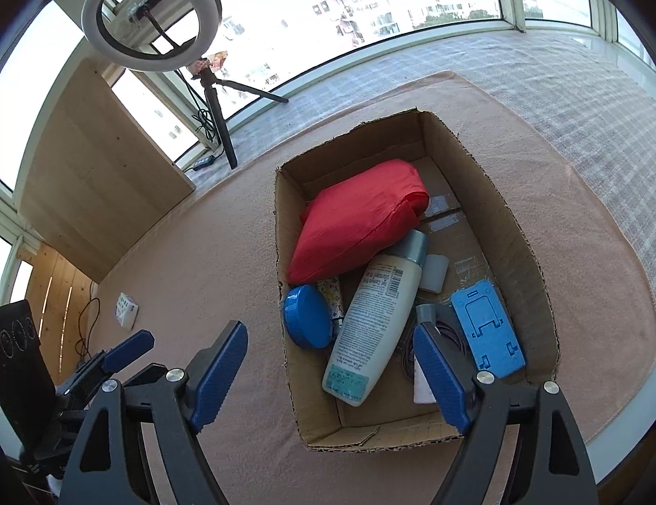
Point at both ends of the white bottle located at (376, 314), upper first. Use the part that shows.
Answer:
(409, 227) and (337, 399)
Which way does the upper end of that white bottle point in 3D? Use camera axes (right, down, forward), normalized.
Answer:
(0.42, -0.87, 0.28)
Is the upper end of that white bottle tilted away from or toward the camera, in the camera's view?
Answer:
away
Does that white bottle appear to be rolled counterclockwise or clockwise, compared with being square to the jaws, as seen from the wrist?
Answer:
clockwise
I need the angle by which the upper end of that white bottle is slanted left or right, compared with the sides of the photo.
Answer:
right by 23°
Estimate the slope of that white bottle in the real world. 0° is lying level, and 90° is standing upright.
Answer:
1°
